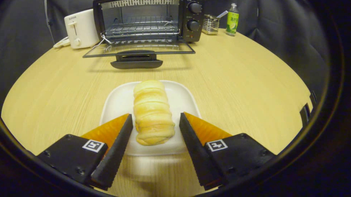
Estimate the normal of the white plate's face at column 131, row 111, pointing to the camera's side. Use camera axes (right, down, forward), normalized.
x=0.11, y=-0.59, z=-0.80
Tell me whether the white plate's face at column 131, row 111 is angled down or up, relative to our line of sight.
up
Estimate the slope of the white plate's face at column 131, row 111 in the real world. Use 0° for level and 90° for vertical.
0 deg
